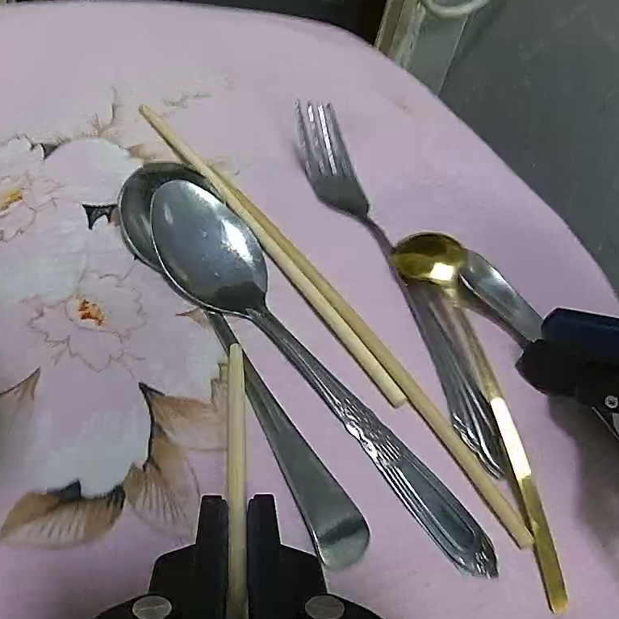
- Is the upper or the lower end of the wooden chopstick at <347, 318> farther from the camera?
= Upper.
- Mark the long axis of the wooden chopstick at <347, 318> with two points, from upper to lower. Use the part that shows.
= <137, 109> and <531, 548>
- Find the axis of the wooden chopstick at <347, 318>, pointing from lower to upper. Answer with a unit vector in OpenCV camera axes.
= x=-0.60, y=-0.68, z=0.41
